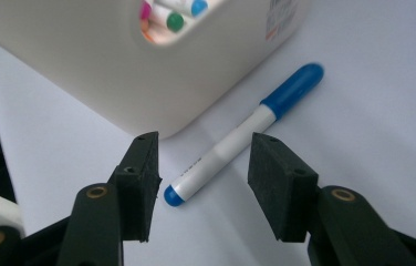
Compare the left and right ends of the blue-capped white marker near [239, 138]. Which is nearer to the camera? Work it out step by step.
Ends: right [320, 65]; left [167, 203]
Axis, left to right (right, down, forward): [0.74, -0.67, 0.11]
Result: The left end

